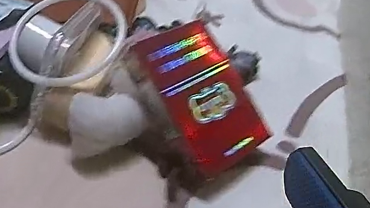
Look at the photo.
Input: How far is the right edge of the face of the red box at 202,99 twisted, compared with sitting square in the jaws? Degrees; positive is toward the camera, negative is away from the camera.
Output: -17
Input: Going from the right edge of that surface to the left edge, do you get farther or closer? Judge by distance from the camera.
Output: closer
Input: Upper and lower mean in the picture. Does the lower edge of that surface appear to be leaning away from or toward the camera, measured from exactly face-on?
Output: toward
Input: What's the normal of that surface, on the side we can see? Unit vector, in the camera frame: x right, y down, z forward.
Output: x=0.42, y=-0.32, z=-0.85
